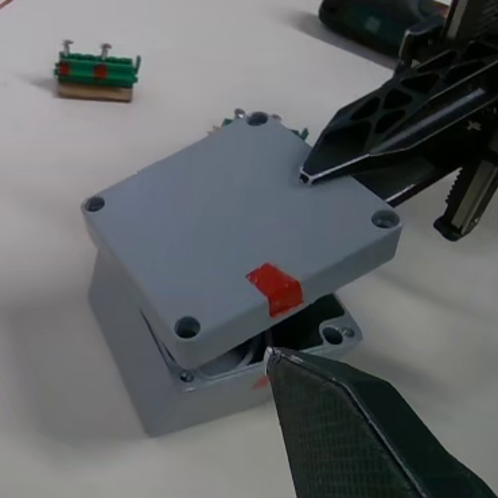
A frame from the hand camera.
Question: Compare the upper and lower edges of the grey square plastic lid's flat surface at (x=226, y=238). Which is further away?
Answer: The upper edge

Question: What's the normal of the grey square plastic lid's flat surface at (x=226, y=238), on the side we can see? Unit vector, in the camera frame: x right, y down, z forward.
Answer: x=0.00, y=-0.64, z=-0.77

